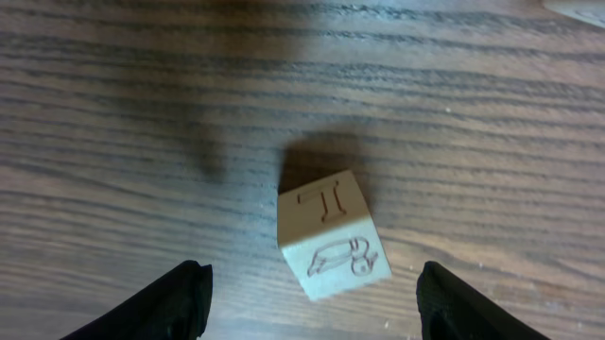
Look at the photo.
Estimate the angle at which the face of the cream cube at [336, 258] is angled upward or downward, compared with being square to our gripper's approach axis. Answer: Downward by 1 degree
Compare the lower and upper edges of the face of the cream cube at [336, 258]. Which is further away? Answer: The lower edge
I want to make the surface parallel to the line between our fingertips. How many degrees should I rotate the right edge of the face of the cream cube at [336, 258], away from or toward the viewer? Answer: Turn it toward the viewer by 3 degrees
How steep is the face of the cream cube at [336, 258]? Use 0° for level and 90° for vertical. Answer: 1 degree
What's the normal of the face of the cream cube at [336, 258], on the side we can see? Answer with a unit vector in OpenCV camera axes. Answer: x=0.05, y=0.46, z=-0.89
